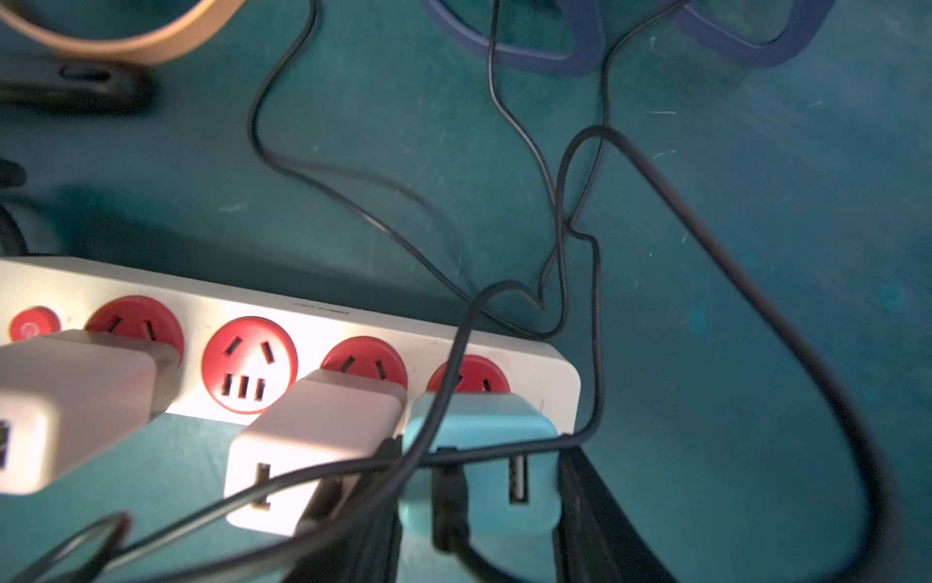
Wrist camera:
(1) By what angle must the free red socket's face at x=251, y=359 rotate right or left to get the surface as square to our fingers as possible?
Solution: Turn it left by 7 deg
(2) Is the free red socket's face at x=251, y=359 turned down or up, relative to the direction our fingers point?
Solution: Up
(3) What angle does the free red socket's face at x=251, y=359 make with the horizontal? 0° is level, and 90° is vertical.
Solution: 3 deg
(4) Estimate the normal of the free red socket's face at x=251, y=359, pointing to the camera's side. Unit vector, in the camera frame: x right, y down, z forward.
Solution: x=0.11, y=0.04, z=-0.99
